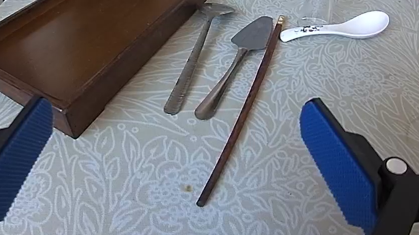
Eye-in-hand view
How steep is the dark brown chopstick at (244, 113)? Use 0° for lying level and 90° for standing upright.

0°

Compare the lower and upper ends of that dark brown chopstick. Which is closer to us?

lower

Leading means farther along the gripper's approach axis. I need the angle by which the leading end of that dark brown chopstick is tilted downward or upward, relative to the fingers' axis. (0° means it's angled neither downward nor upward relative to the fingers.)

14° up

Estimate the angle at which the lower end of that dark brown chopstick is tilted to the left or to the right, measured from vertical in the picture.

23° left

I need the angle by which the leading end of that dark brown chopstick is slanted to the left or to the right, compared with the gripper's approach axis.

28° right

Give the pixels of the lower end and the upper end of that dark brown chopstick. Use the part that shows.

(199, 206) and (282, 15)

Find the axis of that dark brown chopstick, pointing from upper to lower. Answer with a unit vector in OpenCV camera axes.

(-0.37, 0.68, -0.63)

